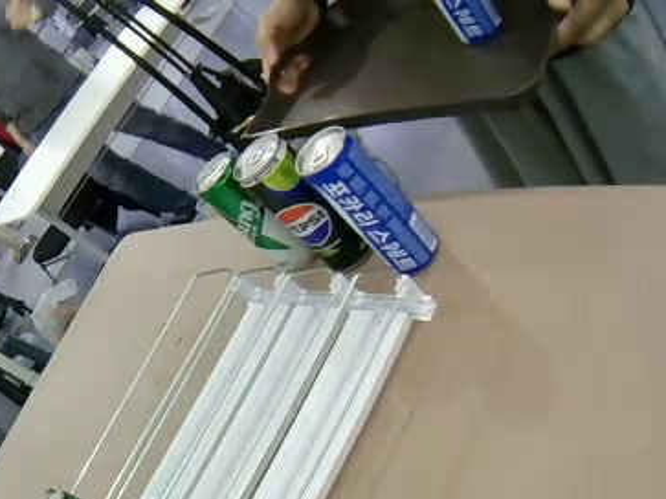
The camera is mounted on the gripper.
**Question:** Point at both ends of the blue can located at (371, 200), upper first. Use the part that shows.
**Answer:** (314, 135) and (426, 268)

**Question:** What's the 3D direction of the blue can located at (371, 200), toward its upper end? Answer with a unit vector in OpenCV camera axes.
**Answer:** (-0.60, -0.66, -0.46)

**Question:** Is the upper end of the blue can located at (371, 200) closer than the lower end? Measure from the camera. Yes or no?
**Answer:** Yes.

